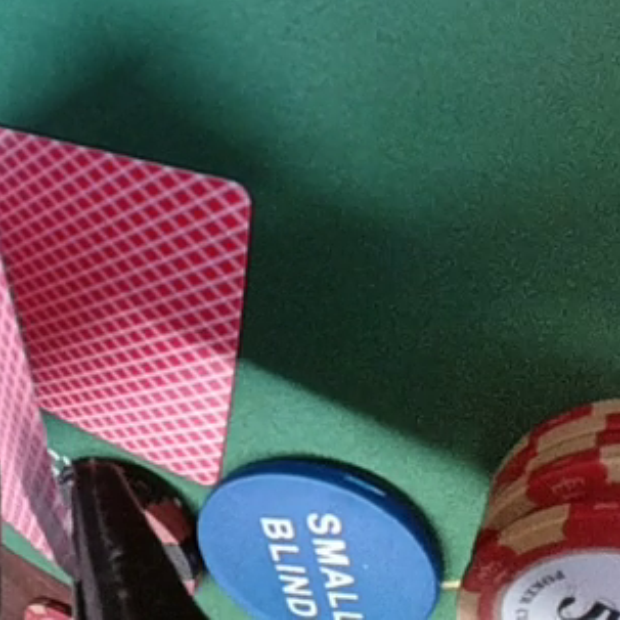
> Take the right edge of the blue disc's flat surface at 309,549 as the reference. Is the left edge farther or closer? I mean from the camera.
Farther
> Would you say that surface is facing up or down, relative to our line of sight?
Down
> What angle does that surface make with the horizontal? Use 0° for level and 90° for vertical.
1 deg
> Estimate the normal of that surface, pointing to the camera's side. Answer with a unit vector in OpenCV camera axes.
(-0.35, 0.46, -0.82)
